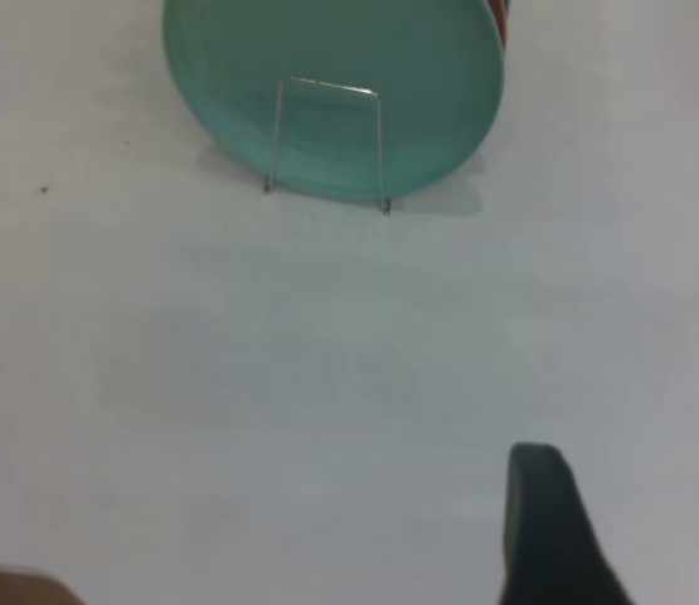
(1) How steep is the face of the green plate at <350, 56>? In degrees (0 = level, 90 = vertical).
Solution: 76 deg
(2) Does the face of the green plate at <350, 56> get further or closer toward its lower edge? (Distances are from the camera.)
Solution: further
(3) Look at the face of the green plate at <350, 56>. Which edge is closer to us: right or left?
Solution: the right edge
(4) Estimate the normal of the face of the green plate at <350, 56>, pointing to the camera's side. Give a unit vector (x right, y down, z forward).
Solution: (-0.16, 0.70, -0.70)
